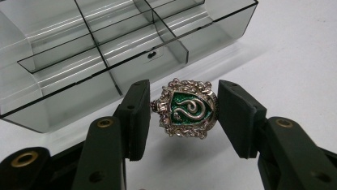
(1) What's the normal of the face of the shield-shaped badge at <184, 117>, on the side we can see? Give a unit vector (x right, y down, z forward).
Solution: (-0.04, -0.09, -1.00)
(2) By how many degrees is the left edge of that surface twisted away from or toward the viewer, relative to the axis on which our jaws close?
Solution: Away by 1°
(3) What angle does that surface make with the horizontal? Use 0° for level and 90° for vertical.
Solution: 22°
